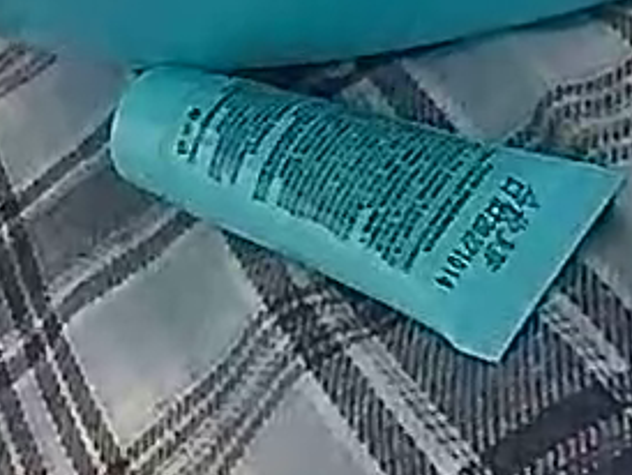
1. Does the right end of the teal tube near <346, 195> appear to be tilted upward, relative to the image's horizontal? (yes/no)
no
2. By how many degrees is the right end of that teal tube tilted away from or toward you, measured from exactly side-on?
33 degrees toward
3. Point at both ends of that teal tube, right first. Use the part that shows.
<576, 289> and <119, 104>
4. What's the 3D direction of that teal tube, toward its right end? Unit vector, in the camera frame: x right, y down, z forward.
(0.78, 0.33, -0.54)
